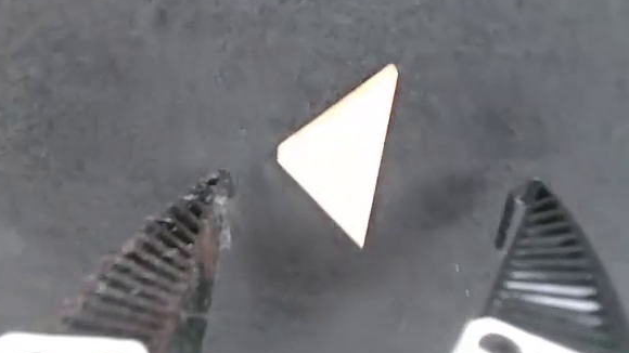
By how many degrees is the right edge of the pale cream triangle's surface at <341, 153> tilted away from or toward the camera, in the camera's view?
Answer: 7° away
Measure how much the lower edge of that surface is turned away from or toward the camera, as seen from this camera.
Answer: 34° away
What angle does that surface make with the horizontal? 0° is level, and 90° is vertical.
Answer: 0°
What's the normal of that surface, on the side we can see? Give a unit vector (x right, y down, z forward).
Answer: [0.06, 0.59, -0.80]
